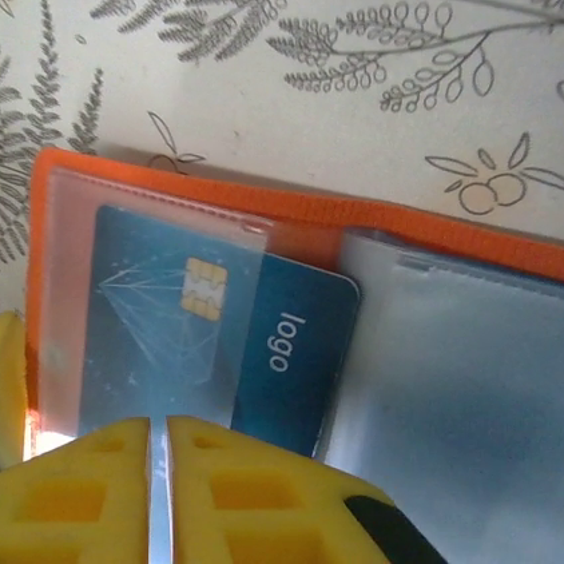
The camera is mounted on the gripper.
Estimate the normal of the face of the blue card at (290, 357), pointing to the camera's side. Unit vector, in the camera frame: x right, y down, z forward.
x=-0.38, y=0.25, z=-0.89
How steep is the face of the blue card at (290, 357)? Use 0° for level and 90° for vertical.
4 degrees.
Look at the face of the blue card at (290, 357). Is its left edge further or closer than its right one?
Further.
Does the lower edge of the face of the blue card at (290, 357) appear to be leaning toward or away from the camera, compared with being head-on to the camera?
Away.
